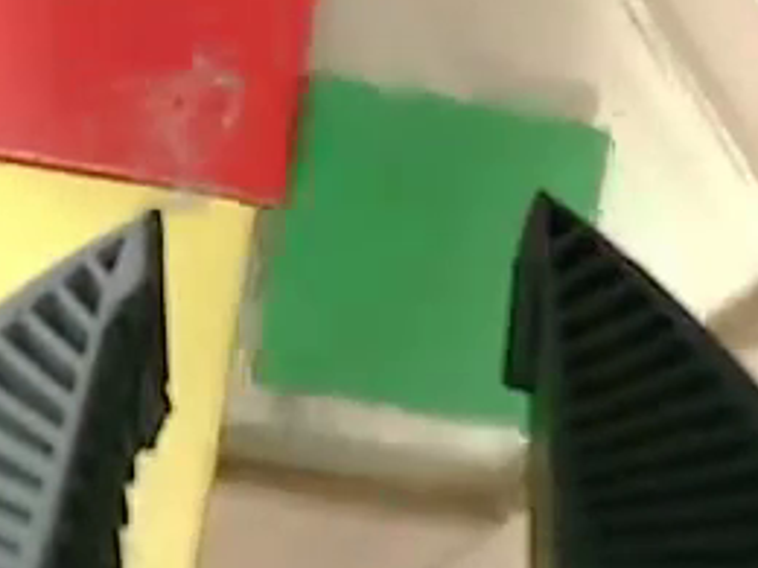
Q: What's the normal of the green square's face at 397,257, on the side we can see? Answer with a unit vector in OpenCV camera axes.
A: [0.08, 0.22, -0.97]
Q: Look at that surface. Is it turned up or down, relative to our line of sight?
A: down
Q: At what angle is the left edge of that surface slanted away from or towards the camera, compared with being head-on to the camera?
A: towards by 6°
